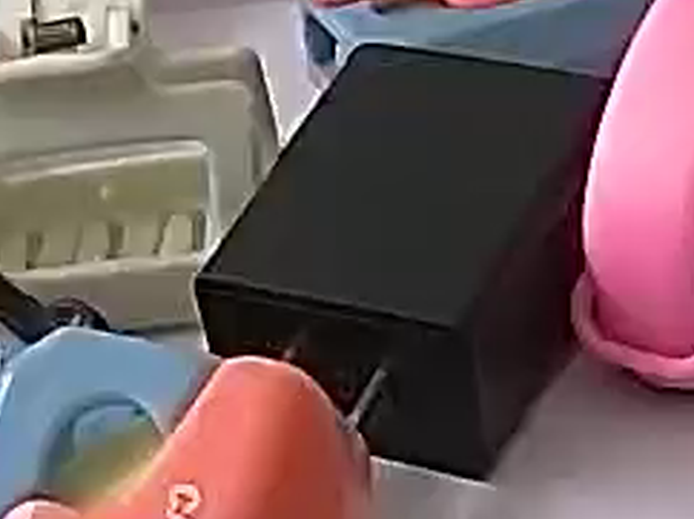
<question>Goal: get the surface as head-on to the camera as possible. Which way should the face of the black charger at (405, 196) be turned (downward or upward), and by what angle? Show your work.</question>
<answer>Normal (right, down, forward): [-0.20, -0.73, -0.66]
Result: turn it down by 50°</answer>
